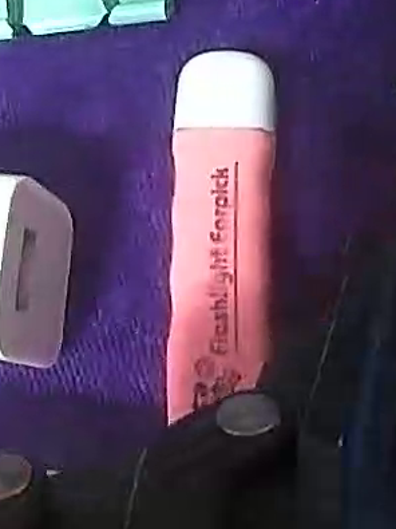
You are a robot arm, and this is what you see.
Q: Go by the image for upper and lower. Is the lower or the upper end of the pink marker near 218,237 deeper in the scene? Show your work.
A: Ends: lower 221,423; upper 224,51
Axis, upper to lower (right, down, forward): (-0.03, 0.98, -0.18)
Result: upper
